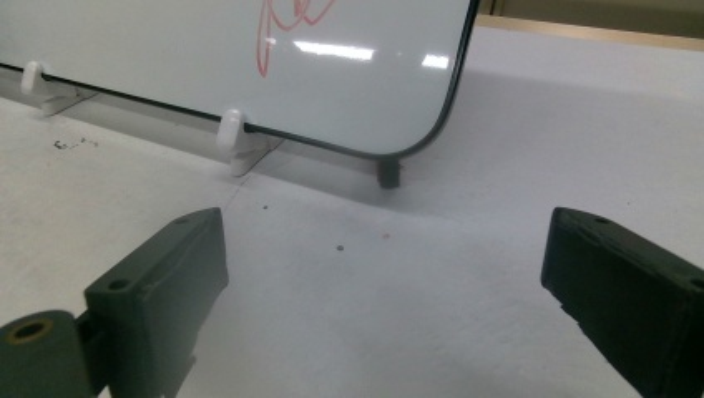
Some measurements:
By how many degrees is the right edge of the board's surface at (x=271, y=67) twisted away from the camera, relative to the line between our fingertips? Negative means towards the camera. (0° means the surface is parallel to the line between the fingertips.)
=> -20
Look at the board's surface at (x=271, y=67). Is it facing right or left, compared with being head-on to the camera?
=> left
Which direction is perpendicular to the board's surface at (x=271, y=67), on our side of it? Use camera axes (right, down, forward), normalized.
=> (-0.33, 0.04, -0.94)
